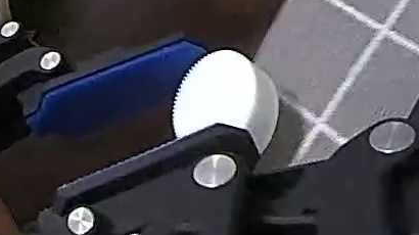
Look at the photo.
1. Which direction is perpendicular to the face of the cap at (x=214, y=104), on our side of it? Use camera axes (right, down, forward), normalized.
(-0.64, -0.40, -0.65)
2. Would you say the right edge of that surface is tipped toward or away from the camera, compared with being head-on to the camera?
toward
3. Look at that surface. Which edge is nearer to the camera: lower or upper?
lower
